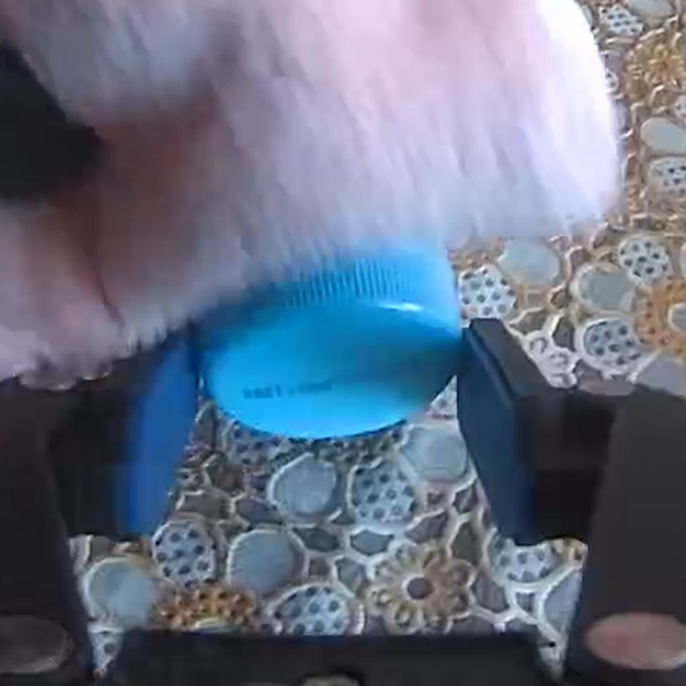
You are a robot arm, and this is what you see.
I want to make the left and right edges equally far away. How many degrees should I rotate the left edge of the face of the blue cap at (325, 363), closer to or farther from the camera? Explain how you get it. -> Normal (right, down, forward): [0.07, 0.74, -0.67]
Result: turn it farther from the camera by 5 degrees
